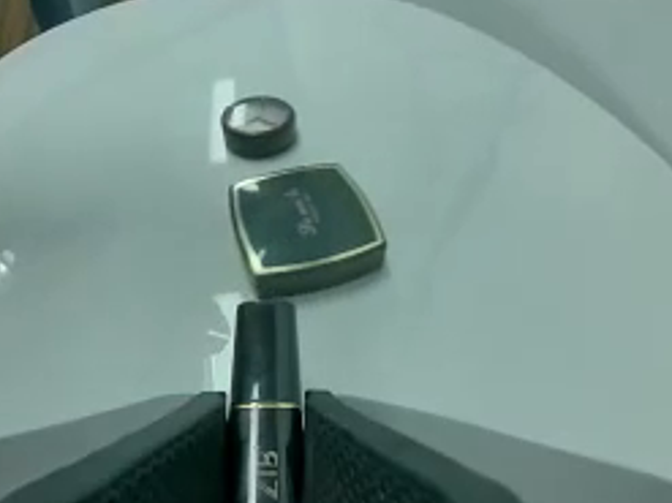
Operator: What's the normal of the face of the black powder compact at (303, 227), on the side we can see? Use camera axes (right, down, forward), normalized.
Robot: (0.06, -0.60, -0.80)
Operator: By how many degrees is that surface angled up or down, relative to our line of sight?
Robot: 40° up
